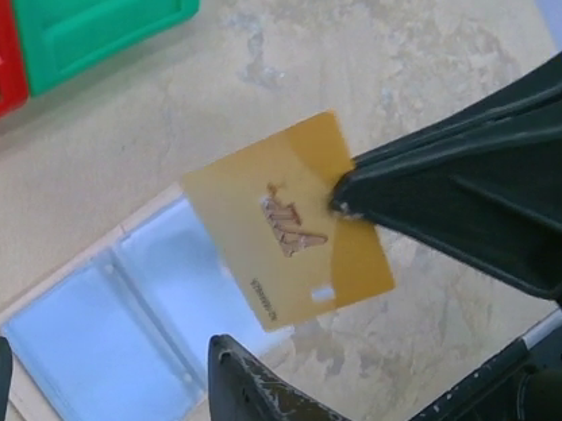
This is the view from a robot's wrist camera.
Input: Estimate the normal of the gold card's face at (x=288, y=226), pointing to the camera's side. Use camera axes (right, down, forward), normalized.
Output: (0.13, 0.46, -0.88)
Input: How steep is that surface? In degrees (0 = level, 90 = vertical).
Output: 51°
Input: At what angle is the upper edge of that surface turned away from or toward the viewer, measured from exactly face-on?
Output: 29° toward
